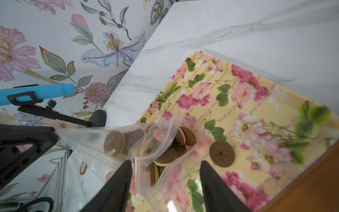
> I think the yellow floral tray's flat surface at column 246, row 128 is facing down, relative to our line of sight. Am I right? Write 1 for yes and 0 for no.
0
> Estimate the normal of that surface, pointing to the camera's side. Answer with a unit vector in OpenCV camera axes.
[-0.57, -0.35, -0.74]
